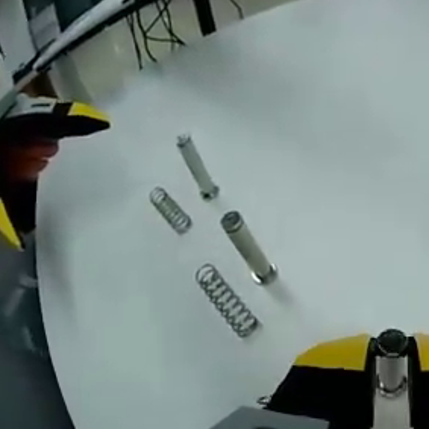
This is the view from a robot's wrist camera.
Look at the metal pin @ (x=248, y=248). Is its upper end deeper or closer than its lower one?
Closer
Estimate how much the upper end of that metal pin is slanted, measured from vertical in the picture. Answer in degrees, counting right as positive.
-33
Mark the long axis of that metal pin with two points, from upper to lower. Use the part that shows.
(x=227, y=214) and (x=270, y=282)
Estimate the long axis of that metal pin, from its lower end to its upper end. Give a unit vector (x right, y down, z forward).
[-0.40, -0.61, -0.68]
